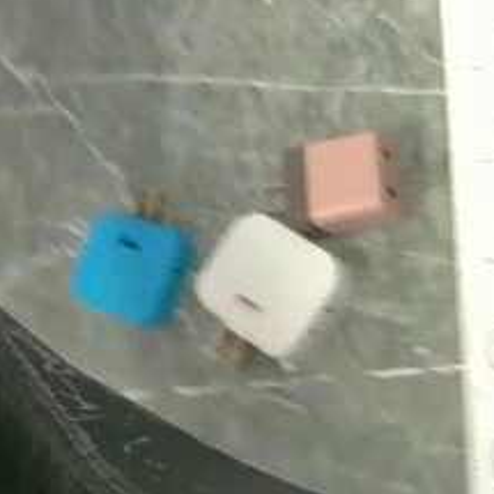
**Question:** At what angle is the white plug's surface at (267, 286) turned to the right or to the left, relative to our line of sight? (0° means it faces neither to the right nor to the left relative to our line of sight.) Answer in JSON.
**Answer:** {"direction": "left", "degrees": 32}

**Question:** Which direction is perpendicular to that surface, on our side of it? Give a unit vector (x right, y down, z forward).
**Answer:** (-0.54, -0.24, -0.81)

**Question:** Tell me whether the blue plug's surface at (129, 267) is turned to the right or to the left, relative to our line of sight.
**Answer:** Left

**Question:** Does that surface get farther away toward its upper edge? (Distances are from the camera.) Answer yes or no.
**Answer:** Yes

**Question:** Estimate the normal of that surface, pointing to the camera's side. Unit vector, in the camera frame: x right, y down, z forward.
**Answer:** (-0.50, -0.30, -0.81)

